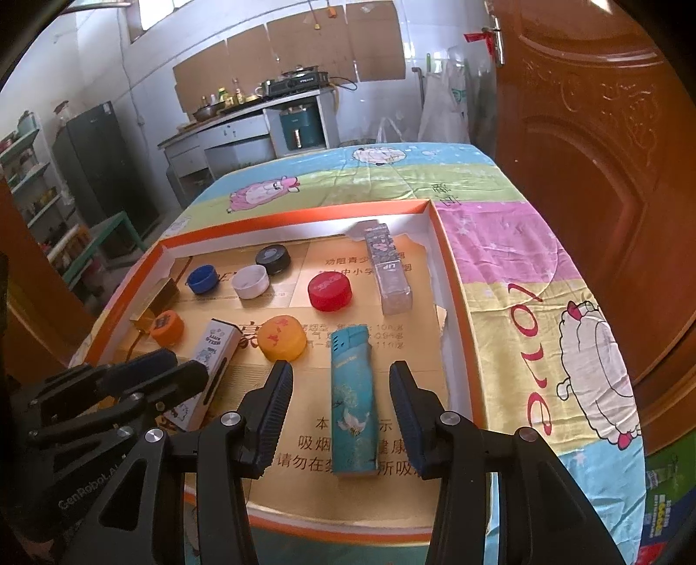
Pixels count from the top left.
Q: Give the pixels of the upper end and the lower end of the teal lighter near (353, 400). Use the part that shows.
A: (349, 325) and (356, 474)
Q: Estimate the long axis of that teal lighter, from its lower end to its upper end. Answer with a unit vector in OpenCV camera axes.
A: (-0.03, -0.73, 0.68)
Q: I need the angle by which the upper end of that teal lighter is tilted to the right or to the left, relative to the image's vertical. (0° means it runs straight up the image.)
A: 2° left.
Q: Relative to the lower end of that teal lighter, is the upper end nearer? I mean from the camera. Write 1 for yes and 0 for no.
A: 0
